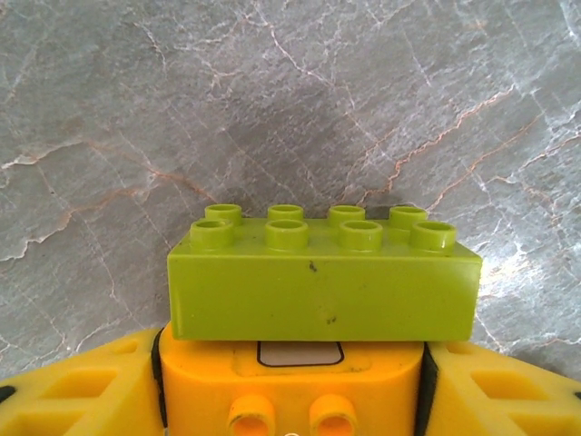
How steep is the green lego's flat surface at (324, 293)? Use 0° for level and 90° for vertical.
3 deg
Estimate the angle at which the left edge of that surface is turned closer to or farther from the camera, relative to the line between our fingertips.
1 deg closer to the camera
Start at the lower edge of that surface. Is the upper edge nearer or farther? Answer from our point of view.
nearer
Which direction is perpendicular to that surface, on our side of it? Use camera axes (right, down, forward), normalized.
(0.01, 0.20, -0.98)
